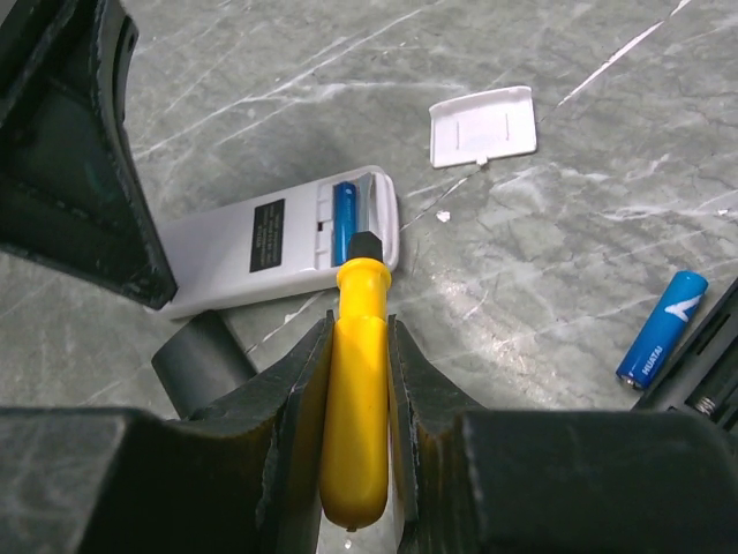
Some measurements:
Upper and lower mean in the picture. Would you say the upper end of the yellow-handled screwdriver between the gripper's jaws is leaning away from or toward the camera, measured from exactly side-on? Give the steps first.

Ends: upper 363,256; lower 353,529
Axis, lower to upper (right, down, forward): (0.02, -0.81, 0.58)
Result: Away

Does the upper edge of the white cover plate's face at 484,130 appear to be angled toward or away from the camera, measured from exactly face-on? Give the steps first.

Normal (right, down, forward): (-0.36, -0.42, -0.83)
Result: Away

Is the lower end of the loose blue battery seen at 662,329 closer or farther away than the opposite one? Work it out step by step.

Ends: lower 630,384; upper 696,273
Axis, upper to lower (right, down, forward): (-0.59, 0.79, -0.14)
Result: Closer

